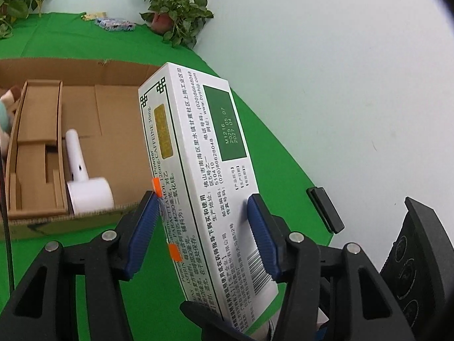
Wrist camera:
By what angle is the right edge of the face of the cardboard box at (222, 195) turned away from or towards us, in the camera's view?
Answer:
away by 44 deg
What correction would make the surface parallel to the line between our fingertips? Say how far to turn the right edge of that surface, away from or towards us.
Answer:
turn it towards us by 38 deg
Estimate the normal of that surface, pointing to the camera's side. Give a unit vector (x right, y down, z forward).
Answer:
(0.71, -0.19, -0.68)
